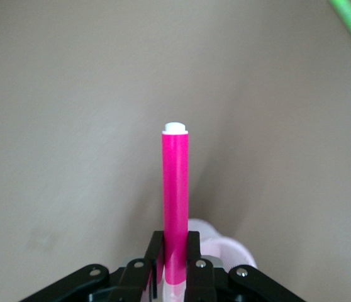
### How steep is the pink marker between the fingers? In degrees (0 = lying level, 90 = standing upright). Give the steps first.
Ends: upper column 175, row 122; lower column 177, row 285
Axis, lower to upper (right, down, forward): (-0.01, -0.99, -0.14)
Up: (0.16, -0.04, -0.99)
Result: 10 deg

